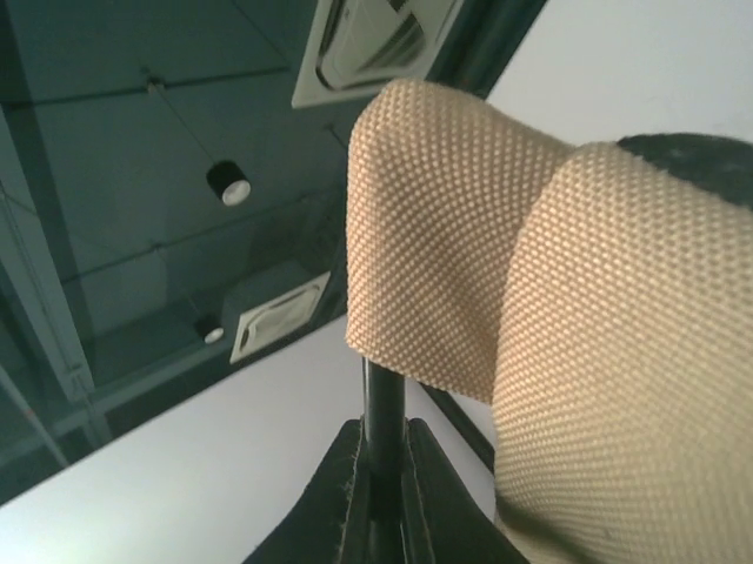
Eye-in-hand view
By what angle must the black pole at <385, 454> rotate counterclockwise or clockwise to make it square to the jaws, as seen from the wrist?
turn it clockwise by 2°
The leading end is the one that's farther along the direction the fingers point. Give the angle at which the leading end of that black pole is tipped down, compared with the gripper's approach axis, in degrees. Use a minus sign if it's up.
-62
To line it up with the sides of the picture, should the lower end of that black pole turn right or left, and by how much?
turn it left by 2°
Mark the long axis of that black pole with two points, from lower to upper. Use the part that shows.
<388, 563> and <382, 359>
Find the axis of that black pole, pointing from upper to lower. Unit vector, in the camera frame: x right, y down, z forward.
x=0.03, y=1.00, z=-0.05
